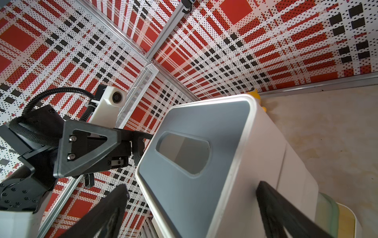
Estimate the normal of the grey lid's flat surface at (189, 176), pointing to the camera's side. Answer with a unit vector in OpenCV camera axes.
[-0.71, -0.53, -0.46]

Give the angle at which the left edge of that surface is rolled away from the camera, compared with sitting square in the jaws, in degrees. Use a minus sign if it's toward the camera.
45

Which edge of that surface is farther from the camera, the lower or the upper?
Upper.

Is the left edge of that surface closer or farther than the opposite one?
Farther.

